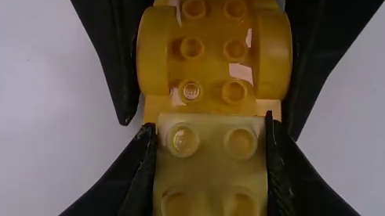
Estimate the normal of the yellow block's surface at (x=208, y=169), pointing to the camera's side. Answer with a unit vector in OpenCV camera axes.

[-0.03, -0.06, -1.00]

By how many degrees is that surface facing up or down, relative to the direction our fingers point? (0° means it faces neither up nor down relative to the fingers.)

Up by 44 deg.

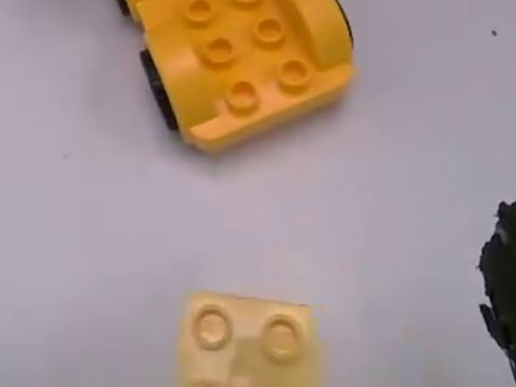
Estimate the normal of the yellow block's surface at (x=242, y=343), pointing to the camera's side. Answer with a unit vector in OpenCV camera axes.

[0.01, -0.21, -0.98]

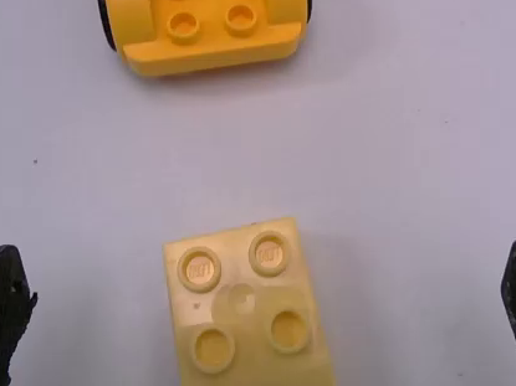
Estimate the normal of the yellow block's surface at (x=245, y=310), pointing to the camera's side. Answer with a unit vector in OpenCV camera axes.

[0.07, -0.27, -0.96]

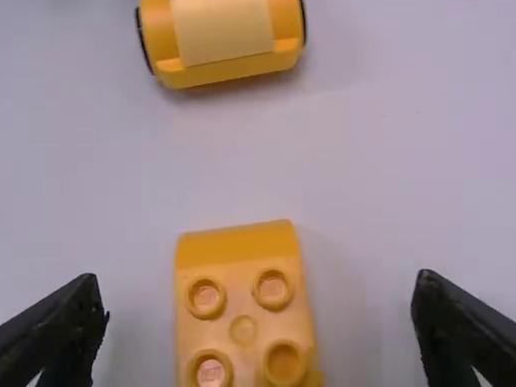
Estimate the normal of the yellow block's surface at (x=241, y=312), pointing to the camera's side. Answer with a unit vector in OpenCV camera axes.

[-0.03, -0.45, -0.89]

